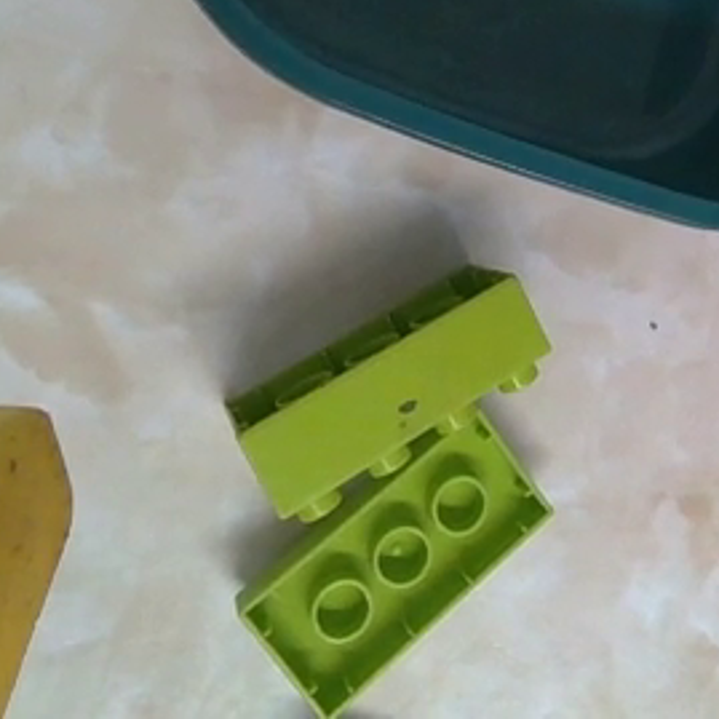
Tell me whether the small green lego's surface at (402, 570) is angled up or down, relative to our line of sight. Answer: Down.
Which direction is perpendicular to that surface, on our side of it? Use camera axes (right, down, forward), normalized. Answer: x=0.14, y=0.08, z=-0.99
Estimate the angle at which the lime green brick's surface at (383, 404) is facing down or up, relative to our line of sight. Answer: 11° down.
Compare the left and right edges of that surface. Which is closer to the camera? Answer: The left edge.
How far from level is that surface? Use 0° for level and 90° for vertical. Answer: 1°.
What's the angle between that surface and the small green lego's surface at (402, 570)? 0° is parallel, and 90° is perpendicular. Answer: 5°.
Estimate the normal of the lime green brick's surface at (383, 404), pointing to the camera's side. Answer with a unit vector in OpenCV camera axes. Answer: x=0.19, y=0.15, z=-0.97
